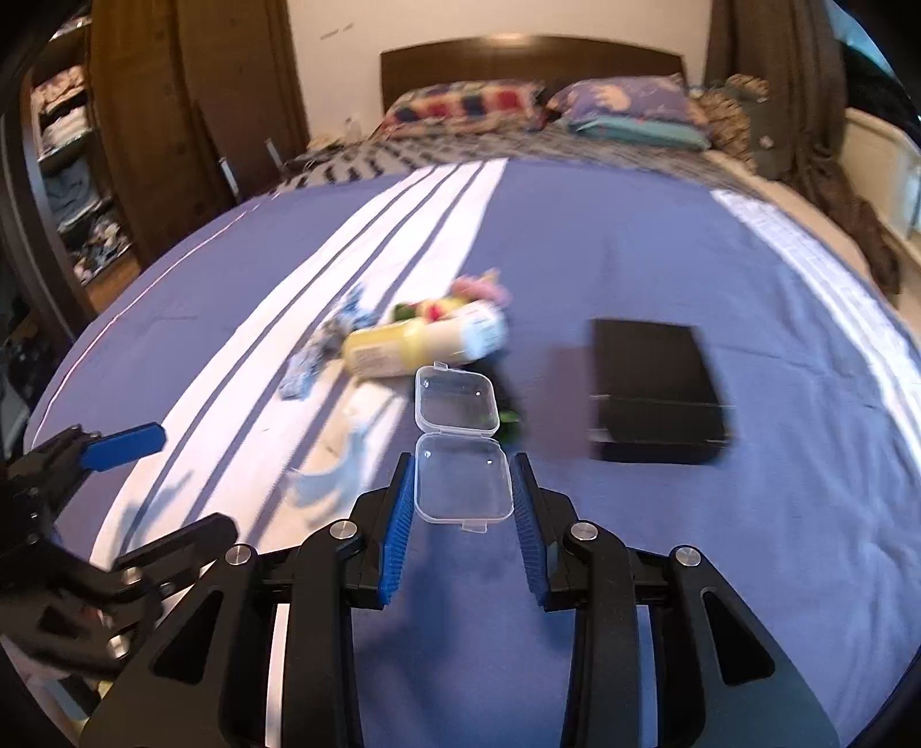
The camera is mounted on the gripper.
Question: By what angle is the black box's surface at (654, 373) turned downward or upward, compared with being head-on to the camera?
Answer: Upward by 48 deg

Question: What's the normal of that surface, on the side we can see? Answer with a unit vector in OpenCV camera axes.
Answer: x=-0.13, y=-0.72, z=-0.68

